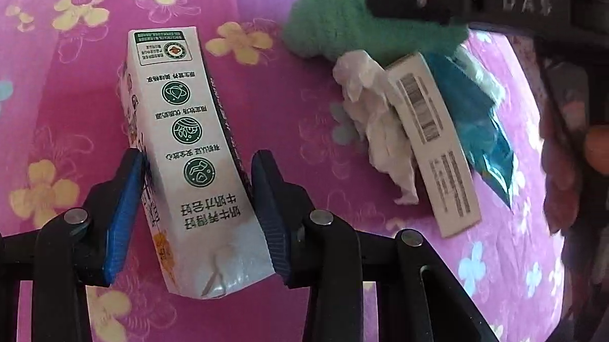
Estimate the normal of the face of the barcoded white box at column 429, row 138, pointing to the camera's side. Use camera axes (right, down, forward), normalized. x=-0.17, y=0.11, z=-0.98
